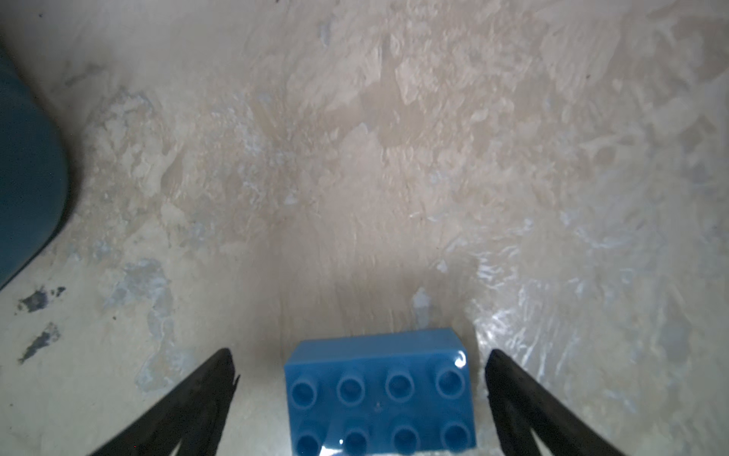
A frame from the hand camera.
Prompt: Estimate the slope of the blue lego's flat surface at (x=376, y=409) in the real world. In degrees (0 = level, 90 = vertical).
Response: 4°

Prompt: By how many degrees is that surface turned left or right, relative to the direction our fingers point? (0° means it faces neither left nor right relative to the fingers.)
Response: 2° left

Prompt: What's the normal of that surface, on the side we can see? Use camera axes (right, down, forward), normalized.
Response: (-0.02, -0.09, -1.00)

